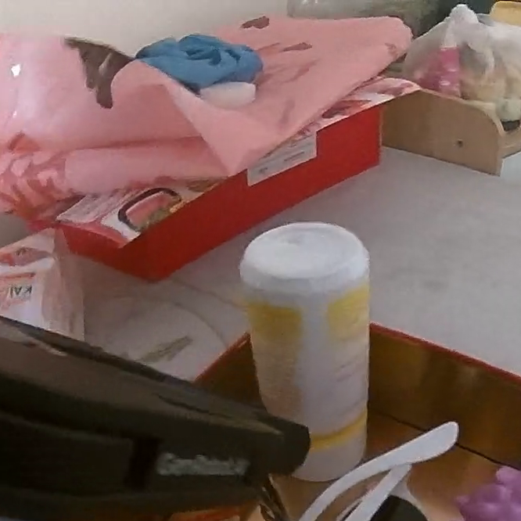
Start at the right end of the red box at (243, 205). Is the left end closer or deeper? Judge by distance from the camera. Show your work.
Ends: left (97, 291); right (396, 135)
Axis, right to left (right, down, forward): x=-0.71, y=0.45, z=-0.54
Result: Closer

